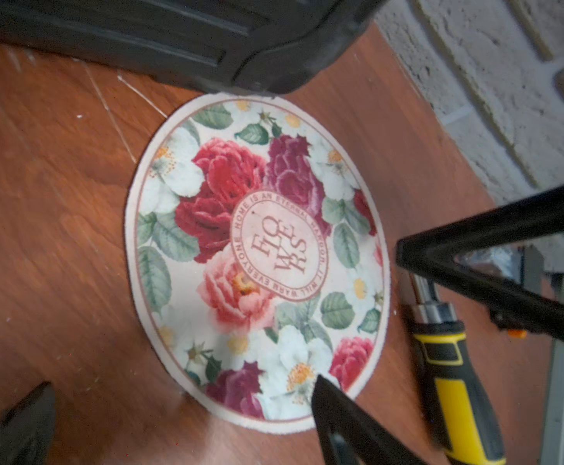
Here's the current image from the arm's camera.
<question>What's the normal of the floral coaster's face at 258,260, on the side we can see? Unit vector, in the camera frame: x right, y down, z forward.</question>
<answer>[0.65, -0.22, -0.72]</answer>
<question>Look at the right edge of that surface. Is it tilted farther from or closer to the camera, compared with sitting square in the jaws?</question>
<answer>farther</answer>
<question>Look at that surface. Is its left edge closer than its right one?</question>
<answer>yes</answer>
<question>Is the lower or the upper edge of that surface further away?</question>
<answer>the upper edge</answer>
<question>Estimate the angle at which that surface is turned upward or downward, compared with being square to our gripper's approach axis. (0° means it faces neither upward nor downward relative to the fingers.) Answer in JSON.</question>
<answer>{"direction": "up", "degrees": 39}</answer>
